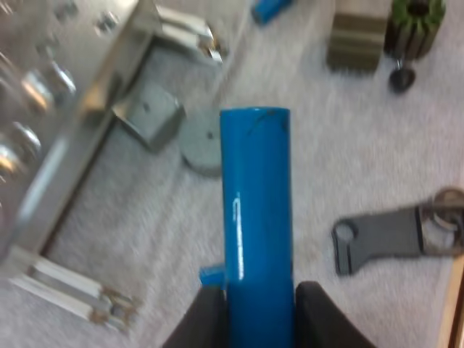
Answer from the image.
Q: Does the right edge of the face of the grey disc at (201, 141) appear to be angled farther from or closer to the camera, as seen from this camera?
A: closer
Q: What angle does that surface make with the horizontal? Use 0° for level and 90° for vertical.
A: 1°
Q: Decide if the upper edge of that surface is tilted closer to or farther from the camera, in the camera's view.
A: farther
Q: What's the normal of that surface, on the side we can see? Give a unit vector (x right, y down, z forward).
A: [-0.15, -0.31, -0.94]
